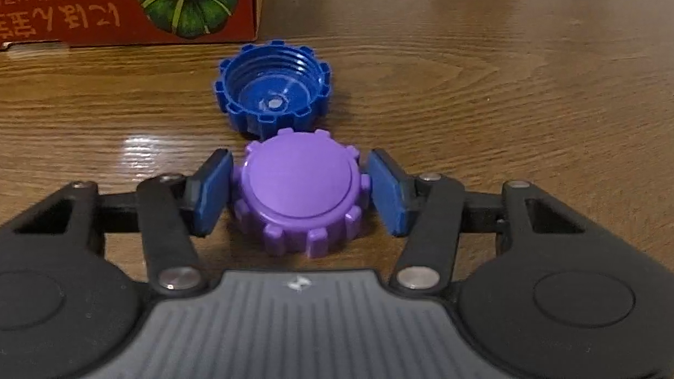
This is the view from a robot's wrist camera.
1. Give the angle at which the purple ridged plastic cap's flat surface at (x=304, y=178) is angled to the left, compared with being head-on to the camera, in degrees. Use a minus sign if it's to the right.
-3
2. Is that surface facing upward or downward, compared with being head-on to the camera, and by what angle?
32° upward
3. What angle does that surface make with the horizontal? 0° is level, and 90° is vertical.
4°
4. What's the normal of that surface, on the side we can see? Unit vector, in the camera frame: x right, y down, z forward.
(0.10, -0.50, -0.86)
